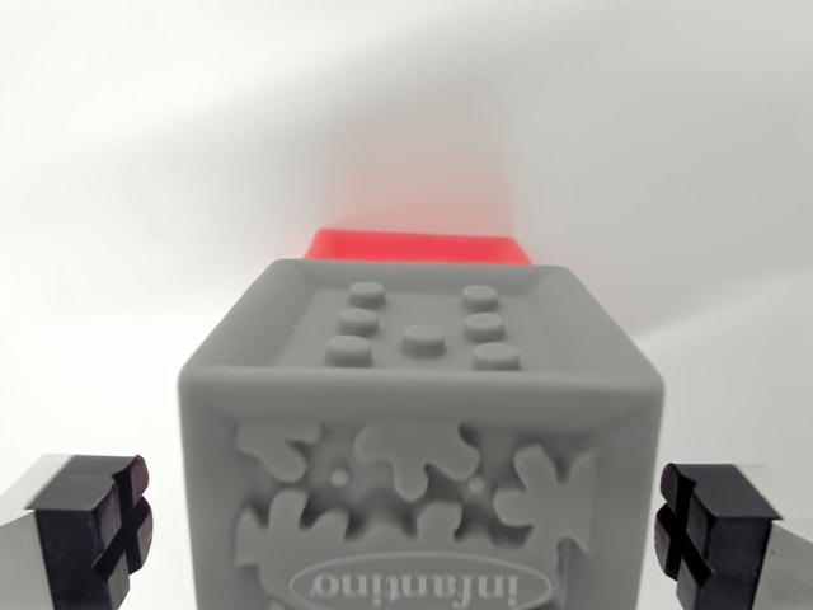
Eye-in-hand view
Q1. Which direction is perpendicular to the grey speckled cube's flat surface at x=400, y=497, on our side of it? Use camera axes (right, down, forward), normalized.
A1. (-0.02, 0.28, -0.96)

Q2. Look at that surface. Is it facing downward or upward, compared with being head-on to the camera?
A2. Down

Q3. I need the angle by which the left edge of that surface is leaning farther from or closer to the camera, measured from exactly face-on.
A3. Farther by 2 degrees

